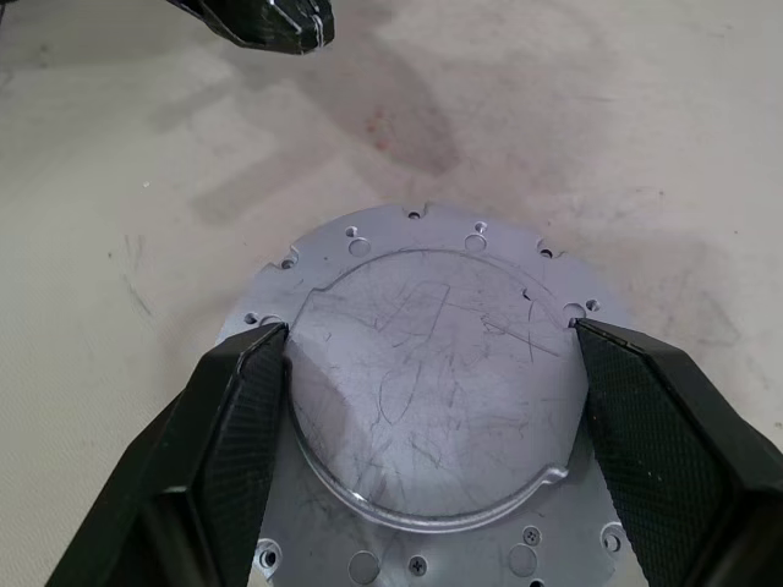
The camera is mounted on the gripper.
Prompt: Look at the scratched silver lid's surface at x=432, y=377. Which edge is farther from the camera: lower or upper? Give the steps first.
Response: Normal (right, down, forward): [0.00, -0.51, -0.86]
Result: upper

